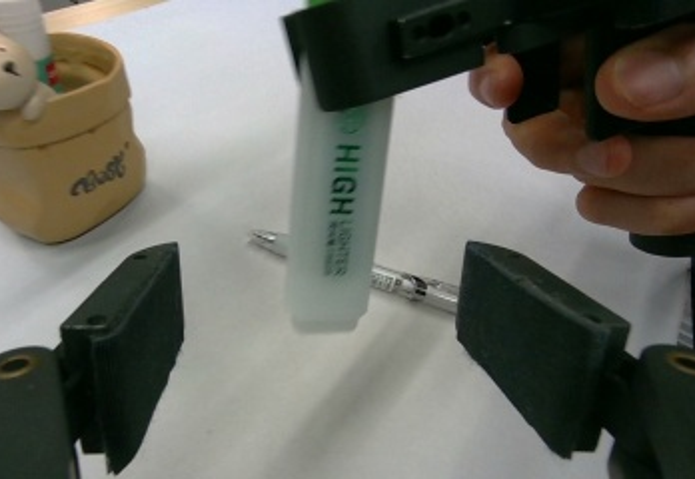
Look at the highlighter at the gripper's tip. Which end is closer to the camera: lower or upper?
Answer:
Upper.
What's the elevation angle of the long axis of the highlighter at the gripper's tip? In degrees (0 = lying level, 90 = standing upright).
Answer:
63°.
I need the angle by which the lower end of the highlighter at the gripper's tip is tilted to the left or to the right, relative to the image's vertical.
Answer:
8° left.
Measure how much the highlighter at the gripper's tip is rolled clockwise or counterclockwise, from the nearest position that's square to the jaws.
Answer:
5° CW.
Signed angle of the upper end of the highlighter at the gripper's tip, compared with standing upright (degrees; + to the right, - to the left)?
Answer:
-5
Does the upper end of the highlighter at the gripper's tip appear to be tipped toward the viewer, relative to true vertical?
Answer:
No.
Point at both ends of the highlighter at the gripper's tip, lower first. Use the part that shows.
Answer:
(318, 335) and (354, 63)
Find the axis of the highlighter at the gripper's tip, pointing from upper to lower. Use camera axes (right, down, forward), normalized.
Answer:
(-0.14, 0.93, 0.33)
